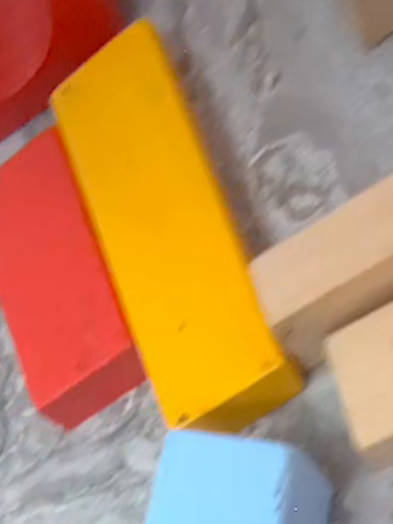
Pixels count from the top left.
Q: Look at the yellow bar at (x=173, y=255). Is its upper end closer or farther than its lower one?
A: Farther.
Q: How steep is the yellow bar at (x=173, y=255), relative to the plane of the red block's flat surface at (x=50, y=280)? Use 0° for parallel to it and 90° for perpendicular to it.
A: 0°.
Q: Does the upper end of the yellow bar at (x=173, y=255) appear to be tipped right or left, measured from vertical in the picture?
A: Left.
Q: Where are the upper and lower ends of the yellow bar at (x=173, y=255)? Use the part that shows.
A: (x=101, y=44) and (x=234, y=432)
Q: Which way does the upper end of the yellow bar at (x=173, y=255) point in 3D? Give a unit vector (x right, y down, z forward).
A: x=-0.31, y=-0.75, z=0.58
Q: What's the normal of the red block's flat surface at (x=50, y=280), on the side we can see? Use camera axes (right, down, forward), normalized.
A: x=-0.40, y=-0.45, z=-0.80
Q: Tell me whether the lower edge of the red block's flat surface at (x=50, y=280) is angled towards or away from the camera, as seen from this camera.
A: Towards the camera.
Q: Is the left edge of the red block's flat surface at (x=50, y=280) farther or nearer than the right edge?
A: Farther.
